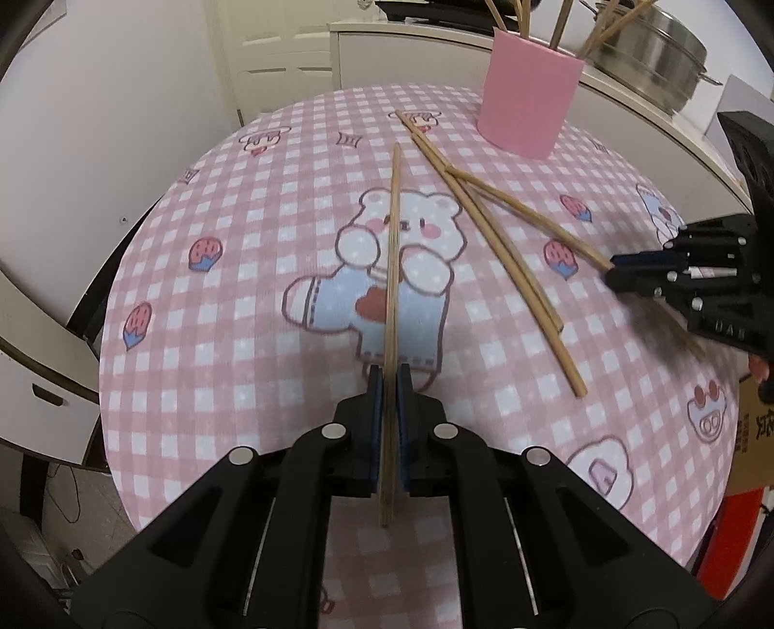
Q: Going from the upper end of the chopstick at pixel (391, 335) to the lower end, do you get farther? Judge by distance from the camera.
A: No
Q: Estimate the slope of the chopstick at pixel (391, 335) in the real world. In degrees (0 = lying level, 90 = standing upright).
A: 1°
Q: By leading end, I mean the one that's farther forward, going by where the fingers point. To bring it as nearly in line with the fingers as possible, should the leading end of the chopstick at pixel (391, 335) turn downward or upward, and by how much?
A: Turn it 43° downward
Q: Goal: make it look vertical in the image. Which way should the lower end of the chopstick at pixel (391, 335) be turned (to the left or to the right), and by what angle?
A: Turn it 1° to the right
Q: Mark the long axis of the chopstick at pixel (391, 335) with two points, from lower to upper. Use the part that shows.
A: (387, 526) and (395, 142)
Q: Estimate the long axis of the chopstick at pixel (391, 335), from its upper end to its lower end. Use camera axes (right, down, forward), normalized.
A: (-0.03, 0.88, -0.48)
